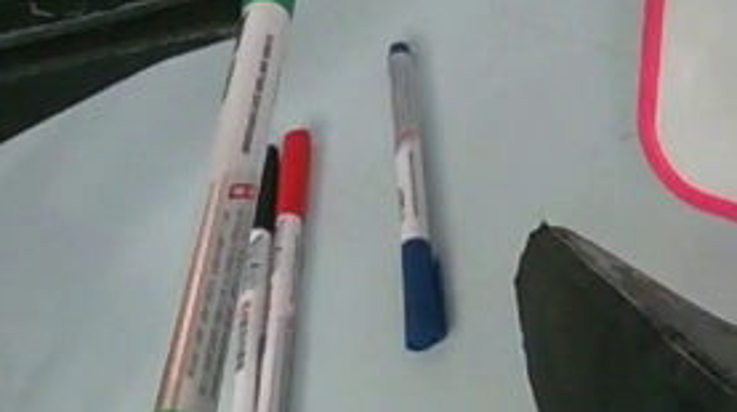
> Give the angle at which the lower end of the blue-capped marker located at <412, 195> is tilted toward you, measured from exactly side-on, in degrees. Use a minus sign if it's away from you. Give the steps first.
Ends: lower <427, 349>; upper <397, 43>
Axis, upper to lower (right, down, forward): (0.05, 0.79, -0.61)
Result: 39
